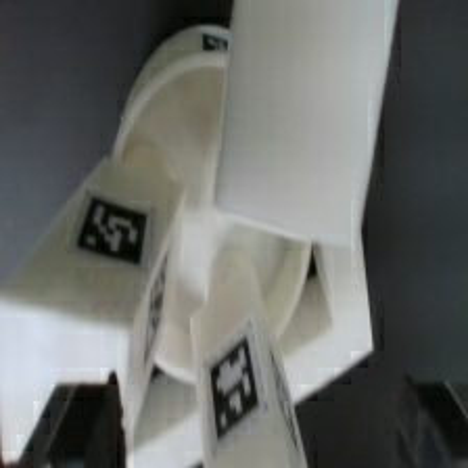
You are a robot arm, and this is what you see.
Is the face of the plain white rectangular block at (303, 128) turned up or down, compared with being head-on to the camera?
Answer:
Down.
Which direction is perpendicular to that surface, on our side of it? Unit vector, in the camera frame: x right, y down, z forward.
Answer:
(0.02, 0.35, -0.94)
